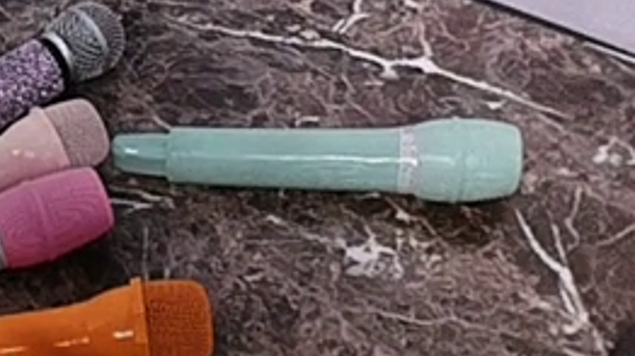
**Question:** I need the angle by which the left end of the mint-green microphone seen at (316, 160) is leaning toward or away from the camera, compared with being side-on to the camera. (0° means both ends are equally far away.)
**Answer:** away from the camera by 3 deg

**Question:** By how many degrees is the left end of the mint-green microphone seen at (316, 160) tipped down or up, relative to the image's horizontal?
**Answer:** up by 2 deg

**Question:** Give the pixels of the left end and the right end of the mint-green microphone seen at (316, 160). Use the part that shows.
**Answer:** (112, 150) and (522, 164)

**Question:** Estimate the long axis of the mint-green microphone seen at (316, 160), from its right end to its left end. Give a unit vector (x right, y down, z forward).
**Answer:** x=-1.00, y=-0.06, z=0.04

